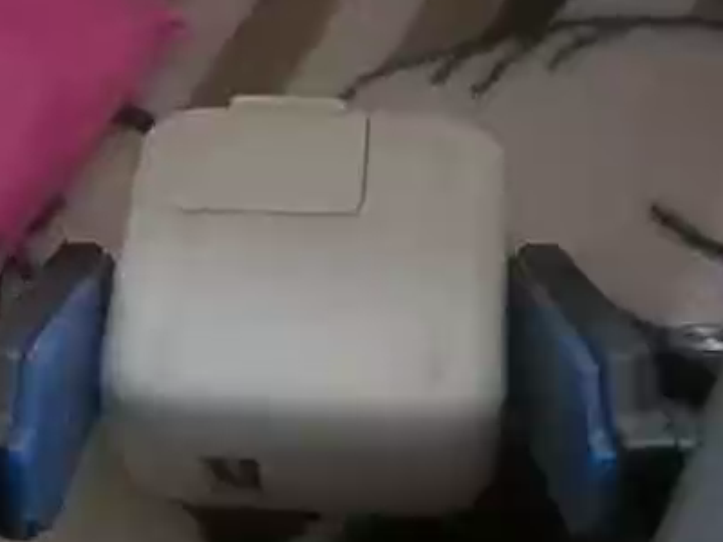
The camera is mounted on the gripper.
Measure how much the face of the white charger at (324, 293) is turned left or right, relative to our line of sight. 3 deg left
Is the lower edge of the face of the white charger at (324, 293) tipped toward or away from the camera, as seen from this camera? toward
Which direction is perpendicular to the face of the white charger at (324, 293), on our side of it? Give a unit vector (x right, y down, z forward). x=-0.03, y=-0.54, z=-0.84
